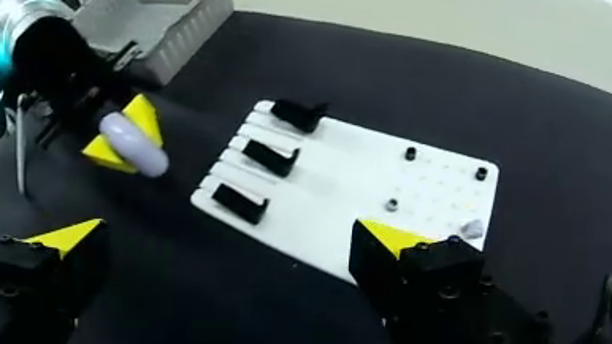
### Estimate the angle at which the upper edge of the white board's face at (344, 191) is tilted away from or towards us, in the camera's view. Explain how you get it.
Normal (right, down, forward): [-0.15, -0.50, -0.85]
Result: 27° away

